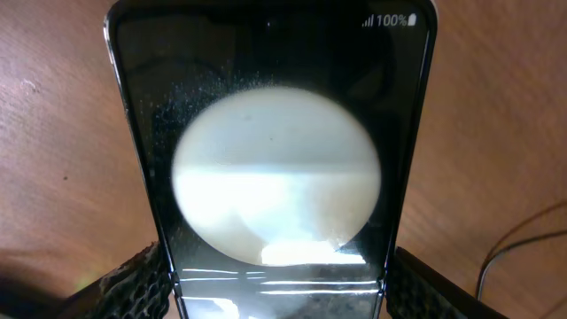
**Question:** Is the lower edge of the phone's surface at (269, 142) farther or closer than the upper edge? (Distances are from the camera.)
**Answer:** Farther.

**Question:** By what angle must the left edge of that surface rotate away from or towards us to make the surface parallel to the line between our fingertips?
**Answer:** Turn it 1° towards us.

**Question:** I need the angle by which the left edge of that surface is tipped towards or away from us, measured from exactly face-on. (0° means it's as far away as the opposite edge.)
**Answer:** 4° away from us.

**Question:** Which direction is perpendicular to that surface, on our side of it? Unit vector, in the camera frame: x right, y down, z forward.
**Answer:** [-0.02, 0.39, -0.92]

